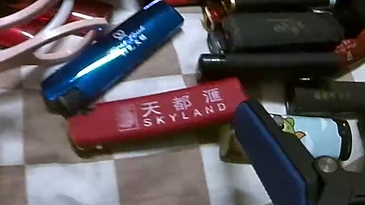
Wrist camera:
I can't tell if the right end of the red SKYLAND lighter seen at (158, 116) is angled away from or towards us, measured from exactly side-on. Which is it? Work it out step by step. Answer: Ends: right (246, 92); left (67, 133)
Axis, left to right (right, down, forward): [0.95, -0.22, 0.23]
Result: away
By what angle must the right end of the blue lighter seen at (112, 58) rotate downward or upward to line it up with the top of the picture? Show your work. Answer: Ends: right (174, 7); left (48, 109)
Result: turn it 39 degrees down
